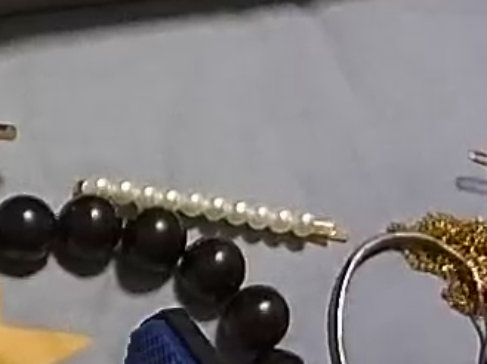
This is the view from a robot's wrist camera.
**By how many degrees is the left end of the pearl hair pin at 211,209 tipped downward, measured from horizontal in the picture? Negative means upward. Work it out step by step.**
Ends: left 76,183; right 345,234
Result: -11

